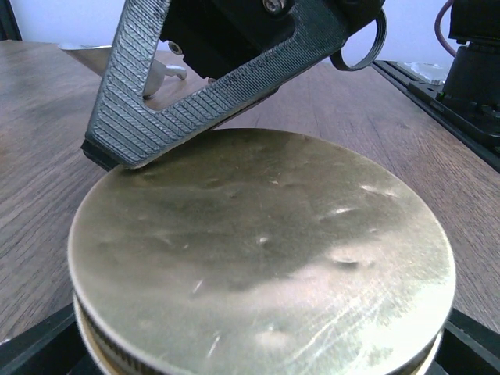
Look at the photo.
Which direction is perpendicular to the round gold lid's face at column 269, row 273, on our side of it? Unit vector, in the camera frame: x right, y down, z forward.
x=0.04, y=-0.80, z=-0.60
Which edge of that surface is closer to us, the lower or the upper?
Lower
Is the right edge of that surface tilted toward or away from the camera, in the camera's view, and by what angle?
Away by 6 degrees
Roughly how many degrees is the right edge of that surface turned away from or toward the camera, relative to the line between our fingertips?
Away by 3 degrees
